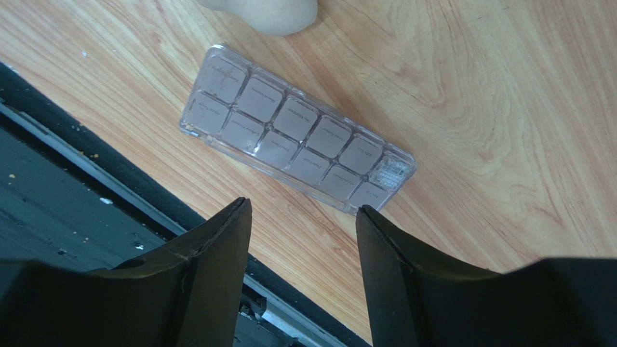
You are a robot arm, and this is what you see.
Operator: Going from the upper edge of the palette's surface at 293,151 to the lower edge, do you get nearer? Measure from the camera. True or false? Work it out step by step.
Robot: Normal (right, down, forward): [-0.02, 0.53, -0.85]
Result: false
